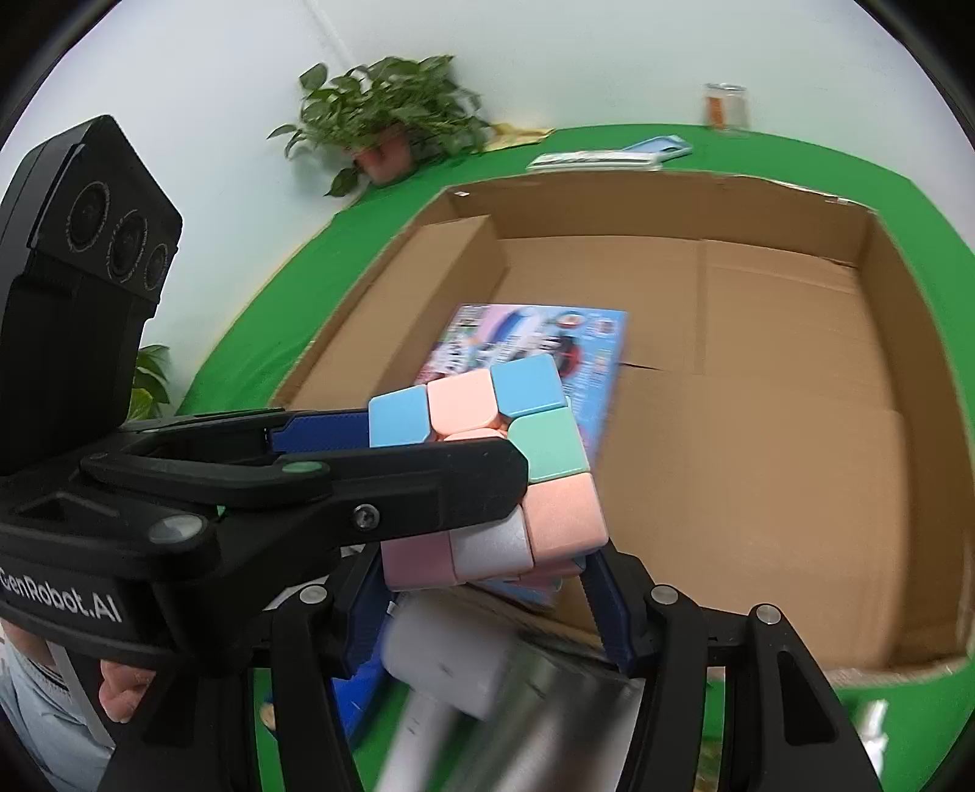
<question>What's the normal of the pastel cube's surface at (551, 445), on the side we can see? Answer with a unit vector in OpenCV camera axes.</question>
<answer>[-0.12, -0.55, -0.82]</answer>
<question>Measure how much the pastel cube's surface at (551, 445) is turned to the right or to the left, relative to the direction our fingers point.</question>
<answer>left by 10 degrees</answer>
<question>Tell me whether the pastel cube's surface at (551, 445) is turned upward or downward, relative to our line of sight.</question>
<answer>up</answer>
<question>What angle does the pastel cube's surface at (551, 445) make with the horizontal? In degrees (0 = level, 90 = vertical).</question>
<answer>14 degrees</answer>
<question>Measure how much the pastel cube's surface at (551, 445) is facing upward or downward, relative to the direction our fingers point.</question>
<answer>up by 45 degrees</answer>
